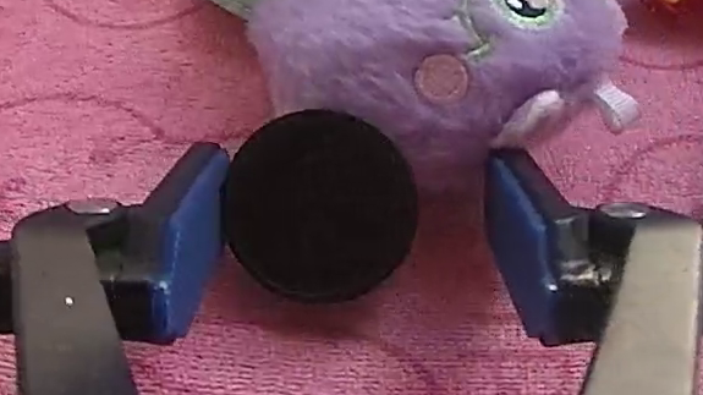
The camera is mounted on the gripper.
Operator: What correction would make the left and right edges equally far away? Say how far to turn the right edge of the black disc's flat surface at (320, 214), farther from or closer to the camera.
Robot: Turn it 1° closer to the camera.
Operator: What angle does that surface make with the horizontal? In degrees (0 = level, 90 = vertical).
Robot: 56°.
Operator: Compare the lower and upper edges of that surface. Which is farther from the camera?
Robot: Lower.
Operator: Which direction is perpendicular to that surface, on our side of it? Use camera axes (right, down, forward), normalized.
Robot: [0.05, 0.21, -0.98]
